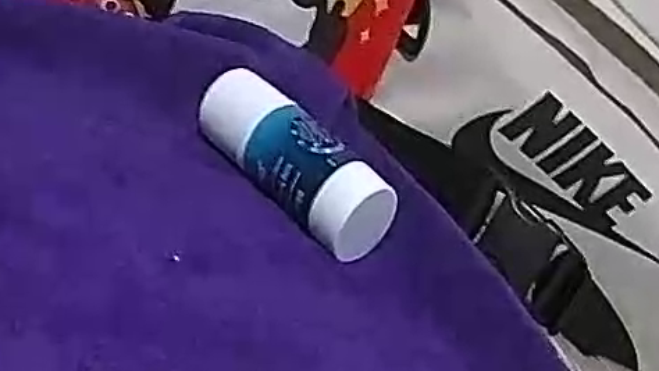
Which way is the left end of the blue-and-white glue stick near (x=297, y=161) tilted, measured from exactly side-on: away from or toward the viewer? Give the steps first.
Ends: left (x=211, y=85); right (x=378, y=243)
Axis, right to left (right, down, forward): x=-0.67, y=-0.62, z=0.40
Result: Away from the viewer.

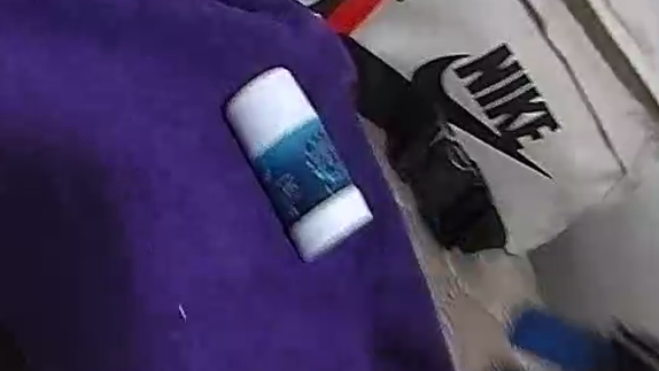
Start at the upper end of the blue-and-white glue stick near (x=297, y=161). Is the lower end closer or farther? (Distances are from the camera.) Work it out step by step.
Ends: lower (x=336, y=246); upper (x=253, y=78)
Axis, upper to lower (right, down, forward): x=0.49, y=0.87, z=-0.09
Result: Closer.

